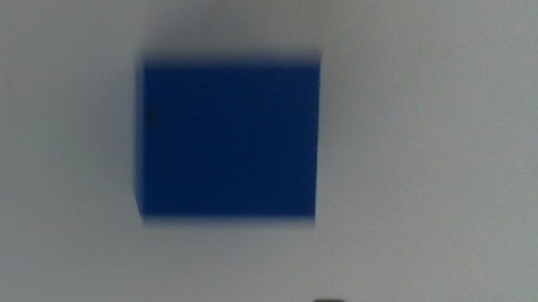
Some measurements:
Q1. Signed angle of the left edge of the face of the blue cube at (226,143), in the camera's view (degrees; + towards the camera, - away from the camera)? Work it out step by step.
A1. Normal (right, down, forward): (0.18, 0.06, -0.98)
Result: 7

